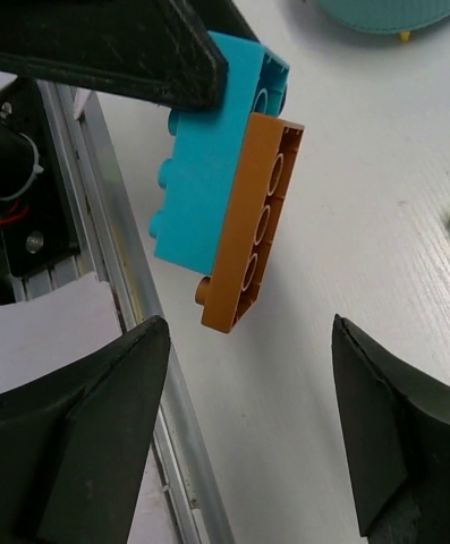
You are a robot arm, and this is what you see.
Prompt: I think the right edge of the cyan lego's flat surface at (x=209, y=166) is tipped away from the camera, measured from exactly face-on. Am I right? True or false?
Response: False

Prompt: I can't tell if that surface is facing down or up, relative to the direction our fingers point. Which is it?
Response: Up

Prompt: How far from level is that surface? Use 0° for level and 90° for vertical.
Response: 24 degrees

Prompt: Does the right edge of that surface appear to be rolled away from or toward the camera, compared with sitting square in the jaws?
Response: Toward the camera

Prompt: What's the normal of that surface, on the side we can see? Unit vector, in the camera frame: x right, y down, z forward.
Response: (-0.31, 0.23, -0.92)

